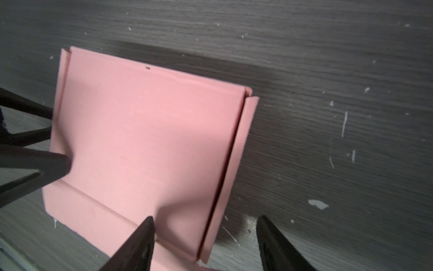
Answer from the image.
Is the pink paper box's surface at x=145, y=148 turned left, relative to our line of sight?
yes

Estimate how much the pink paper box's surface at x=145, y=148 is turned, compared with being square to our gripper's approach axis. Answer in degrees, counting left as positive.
19

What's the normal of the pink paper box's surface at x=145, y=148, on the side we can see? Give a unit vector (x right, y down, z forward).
[-0.22, -0.02, -0.97]

